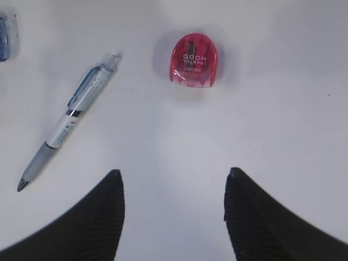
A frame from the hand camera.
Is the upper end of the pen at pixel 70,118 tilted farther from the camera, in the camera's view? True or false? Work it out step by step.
Ends: upper 115,52; lower 19,192
Axis, lower to upper (right, down, forward): x=0.59, y=-0.79, z=-0.17
Result: false
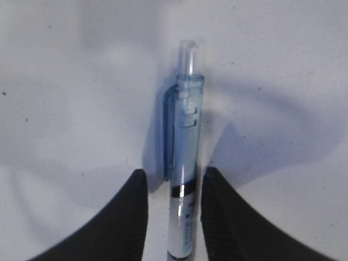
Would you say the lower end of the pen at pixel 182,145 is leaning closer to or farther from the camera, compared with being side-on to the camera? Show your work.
Ends: lower 176,259; upper 188,41
Axis, upper to lower (right, down, forward): x=-0.04, y=0.94, z=0.33
Result: farther
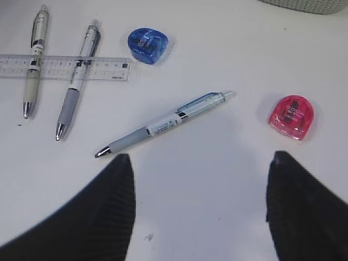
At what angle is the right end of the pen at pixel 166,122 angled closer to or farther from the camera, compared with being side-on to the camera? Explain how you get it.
Ends: right 232,89; left 95,158
Axis, left to right (right, down, forward): x=0.89, y=-0.45, z=0.07
Result: farther by 3 degrees
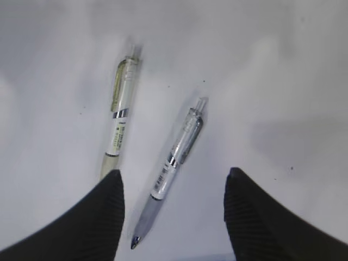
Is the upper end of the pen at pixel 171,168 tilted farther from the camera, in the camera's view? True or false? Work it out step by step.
Ends: upper 205,97; lower 132,249
Axis, lower to upper (right, down, forward): x=0.42, y=-0.89, z=-0.20
Result: false
